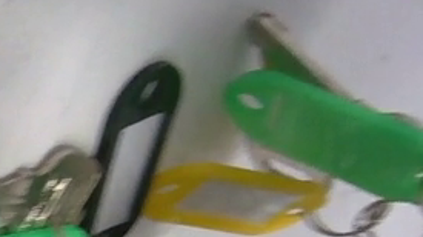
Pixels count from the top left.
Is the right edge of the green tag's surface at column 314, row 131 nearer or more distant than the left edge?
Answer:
nearer
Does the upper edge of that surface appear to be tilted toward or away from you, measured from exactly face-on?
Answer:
toward
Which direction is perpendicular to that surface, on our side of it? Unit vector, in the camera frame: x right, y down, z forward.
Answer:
[-0.61, 0.36, -0.70]
